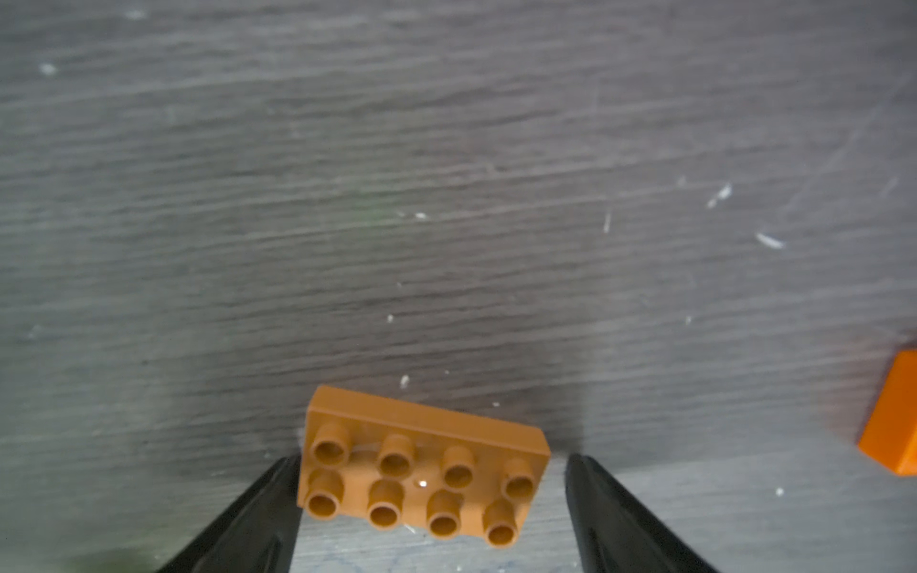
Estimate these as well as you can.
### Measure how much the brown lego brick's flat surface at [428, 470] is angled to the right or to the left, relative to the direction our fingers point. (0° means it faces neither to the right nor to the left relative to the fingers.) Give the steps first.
Normal (right, down, forward): (0.04, 0.30, -0.95)
Fingers: (-0.02, -0.44, 0.90)
Result: 1° right.

